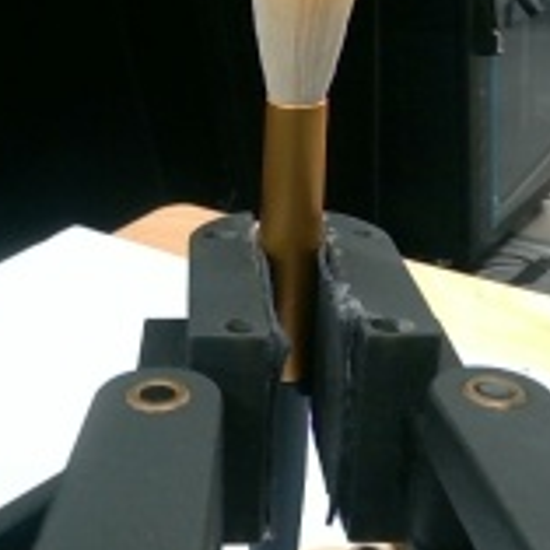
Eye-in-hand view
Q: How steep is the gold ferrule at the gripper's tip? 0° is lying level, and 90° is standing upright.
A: 74°
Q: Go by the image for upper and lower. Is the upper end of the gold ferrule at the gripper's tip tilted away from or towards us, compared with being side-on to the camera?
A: Towards
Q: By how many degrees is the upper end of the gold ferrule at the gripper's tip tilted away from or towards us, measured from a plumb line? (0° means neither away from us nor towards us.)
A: Away by 15°
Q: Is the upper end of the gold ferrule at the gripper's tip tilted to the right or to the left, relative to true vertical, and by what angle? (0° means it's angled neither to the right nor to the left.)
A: Right by 5°
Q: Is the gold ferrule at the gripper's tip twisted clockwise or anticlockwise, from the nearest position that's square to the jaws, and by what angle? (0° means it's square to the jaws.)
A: Anticlockwise by 2°
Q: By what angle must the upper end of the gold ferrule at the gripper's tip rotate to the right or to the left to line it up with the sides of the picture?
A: Turn it right by 1°
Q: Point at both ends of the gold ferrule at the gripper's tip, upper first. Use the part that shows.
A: (291, 103) and (296, 380)
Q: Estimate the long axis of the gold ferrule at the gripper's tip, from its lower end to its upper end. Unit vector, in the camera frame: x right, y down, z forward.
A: (-0.02, -0.98, -0.22)
